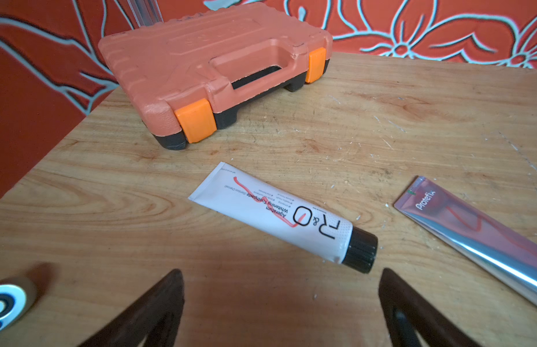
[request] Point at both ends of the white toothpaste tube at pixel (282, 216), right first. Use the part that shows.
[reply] (374, 258) and (198, 177)
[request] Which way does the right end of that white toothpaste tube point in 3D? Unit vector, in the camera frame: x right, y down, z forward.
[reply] [0.85, 0.30, -0.43]
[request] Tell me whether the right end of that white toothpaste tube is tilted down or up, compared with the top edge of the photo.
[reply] Down.
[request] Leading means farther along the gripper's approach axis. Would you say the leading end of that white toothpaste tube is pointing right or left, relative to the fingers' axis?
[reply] Left.
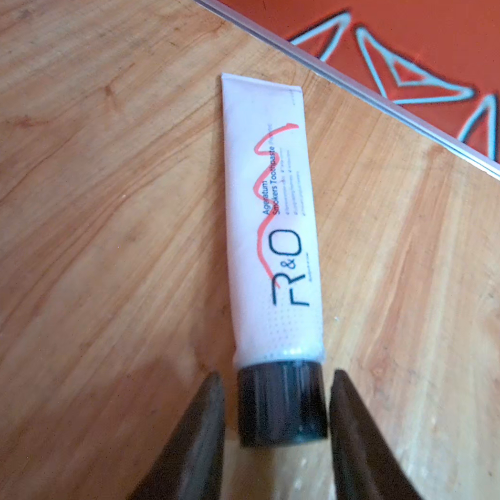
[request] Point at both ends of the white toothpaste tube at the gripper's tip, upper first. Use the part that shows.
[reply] (258, 70) and (286, 444)
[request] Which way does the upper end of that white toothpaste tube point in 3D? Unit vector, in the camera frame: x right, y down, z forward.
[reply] [-0.03, -0.86, 0.51]
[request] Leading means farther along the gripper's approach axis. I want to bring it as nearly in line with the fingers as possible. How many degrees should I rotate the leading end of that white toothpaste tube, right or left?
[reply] Turn it 4° right.
